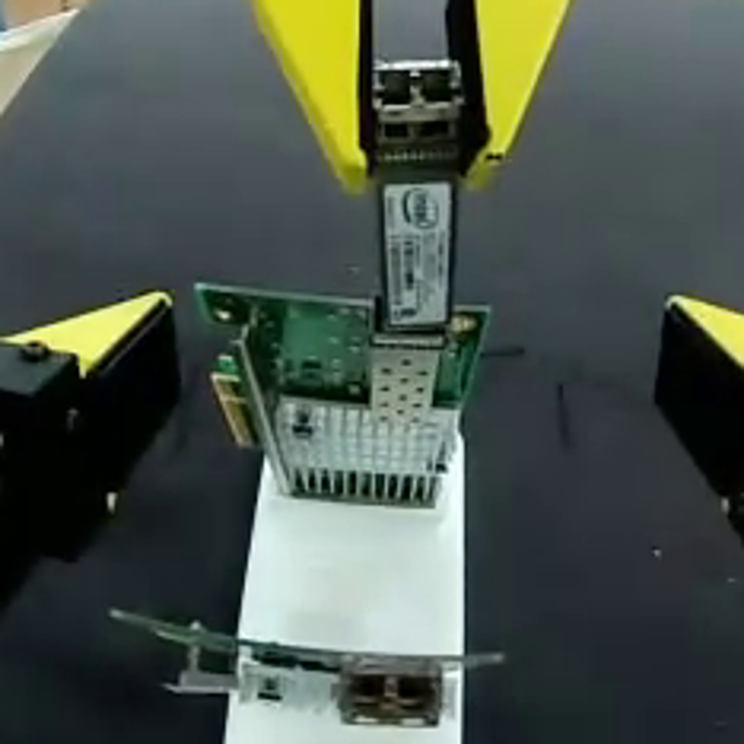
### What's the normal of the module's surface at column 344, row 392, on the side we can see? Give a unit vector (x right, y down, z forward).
(-0.10, 0.86, -0.51)

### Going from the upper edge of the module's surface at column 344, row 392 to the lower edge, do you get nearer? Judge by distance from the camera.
Nope.

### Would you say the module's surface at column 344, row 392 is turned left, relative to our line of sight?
Yep.

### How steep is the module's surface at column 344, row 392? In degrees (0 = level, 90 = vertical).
87 degrees.

